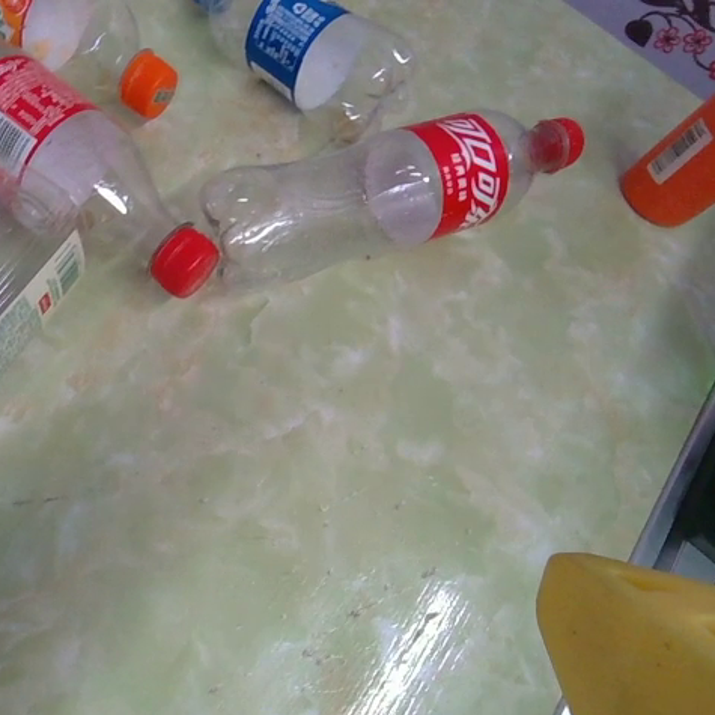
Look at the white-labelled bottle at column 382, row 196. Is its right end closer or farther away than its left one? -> Farther away.
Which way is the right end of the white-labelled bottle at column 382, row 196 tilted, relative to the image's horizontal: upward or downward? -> Up.
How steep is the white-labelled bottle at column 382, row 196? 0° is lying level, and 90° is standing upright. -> 4 degrees.
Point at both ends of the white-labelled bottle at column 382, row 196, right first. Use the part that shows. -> column 582, row 129 and column 213, row 253
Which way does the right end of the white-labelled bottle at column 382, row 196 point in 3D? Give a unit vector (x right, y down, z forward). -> [0.82, -0.35, 0.45]
